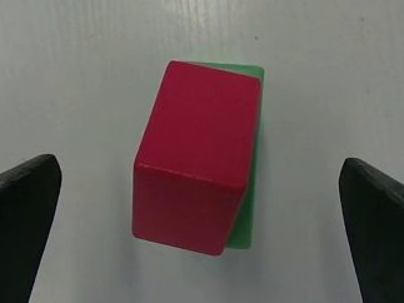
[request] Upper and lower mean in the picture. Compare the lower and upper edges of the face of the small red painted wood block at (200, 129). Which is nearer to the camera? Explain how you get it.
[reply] Normal (right, down, forward): [0.11, -0.54, -0.84]
Result: Lower.
